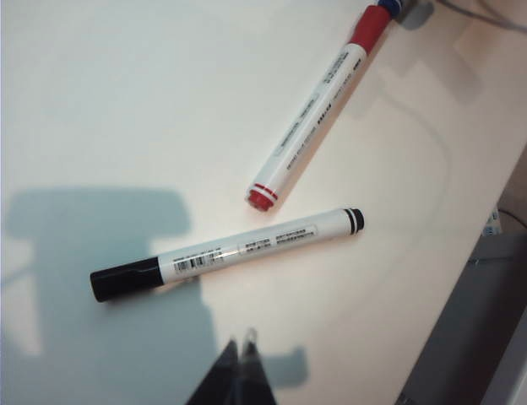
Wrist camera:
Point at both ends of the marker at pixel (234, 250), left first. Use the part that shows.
(92, 289) and (362, 215)
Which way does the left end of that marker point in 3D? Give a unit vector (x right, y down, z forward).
[-0.95, 0.23, -0.22]
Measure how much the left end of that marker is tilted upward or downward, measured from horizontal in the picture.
Down by 15°
